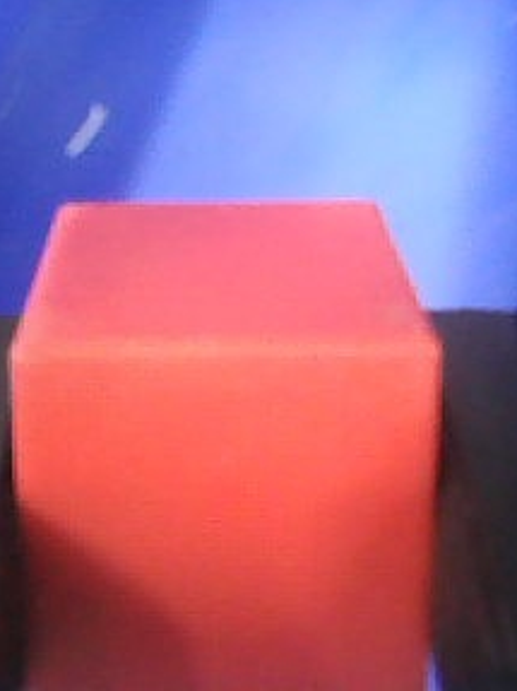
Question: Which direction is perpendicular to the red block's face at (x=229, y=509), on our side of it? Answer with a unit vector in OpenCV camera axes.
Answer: (0.07, 0.43, -0.90)

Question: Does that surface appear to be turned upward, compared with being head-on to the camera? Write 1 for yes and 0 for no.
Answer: 0

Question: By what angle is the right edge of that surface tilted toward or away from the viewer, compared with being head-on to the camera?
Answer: 3° away

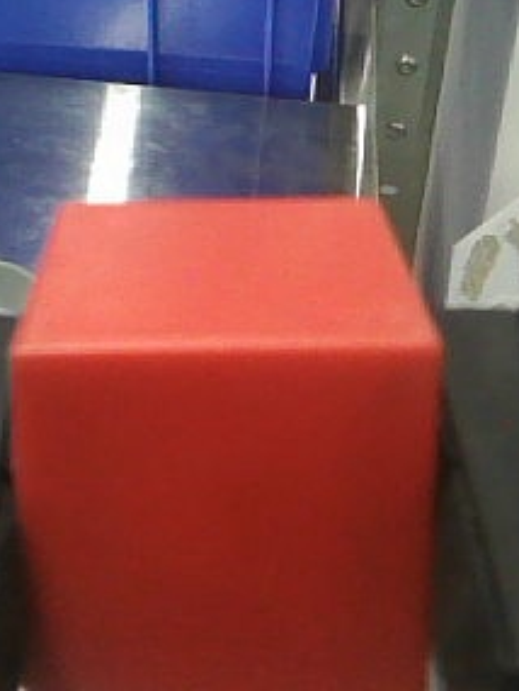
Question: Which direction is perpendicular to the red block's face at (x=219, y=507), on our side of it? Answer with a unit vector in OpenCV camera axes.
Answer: (0.11, 0.55, -0.83)

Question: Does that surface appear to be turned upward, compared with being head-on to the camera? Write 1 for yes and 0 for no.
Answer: 0

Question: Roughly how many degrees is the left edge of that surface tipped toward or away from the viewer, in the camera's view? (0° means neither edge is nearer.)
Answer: 6° toward

